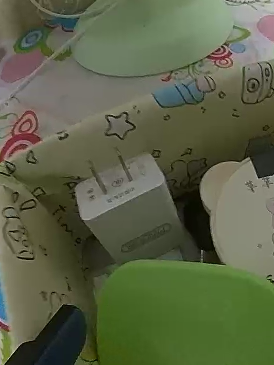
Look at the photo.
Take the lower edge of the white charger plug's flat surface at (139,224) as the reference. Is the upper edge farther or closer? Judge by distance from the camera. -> Closer.
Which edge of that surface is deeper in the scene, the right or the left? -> The right edge.
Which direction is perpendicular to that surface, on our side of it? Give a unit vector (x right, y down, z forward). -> x=0.28, y=0.58, z=-0.76
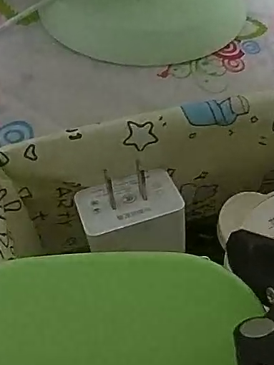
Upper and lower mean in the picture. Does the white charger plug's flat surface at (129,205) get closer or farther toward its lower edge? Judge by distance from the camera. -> Closer.
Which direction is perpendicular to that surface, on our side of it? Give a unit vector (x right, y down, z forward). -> x=-0.07, y=-0.70, z=-0.71
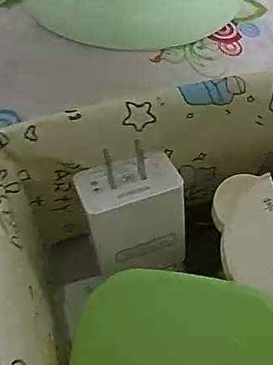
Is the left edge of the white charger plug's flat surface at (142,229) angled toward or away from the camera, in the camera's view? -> Toward.
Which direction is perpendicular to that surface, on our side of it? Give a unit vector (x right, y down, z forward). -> x=0.32, y=0.58, z=-0.75
